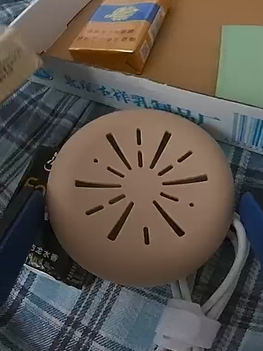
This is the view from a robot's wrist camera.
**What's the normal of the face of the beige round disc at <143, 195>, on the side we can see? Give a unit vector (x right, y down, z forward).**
x=-0.05, y=-0.40, z=-0.92

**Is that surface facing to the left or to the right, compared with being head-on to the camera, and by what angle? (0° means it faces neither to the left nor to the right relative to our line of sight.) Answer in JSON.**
{"direction": "left", "degrees": 1}

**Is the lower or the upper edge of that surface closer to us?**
lower

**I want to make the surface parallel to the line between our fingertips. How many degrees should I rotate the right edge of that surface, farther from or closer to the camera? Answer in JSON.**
{"turn": "farther", "degrees": 2}

